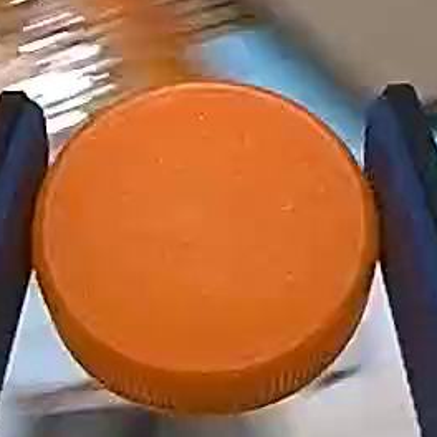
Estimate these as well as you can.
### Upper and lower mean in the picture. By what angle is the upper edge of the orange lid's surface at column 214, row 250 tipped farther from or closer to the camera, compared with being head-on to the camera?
20° farther

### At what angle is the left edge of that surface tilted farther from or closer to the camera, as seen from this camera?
1° farther

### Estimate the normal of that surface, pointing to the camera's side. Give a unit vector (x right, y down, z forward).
[-0.01, -0.37, -0.93]

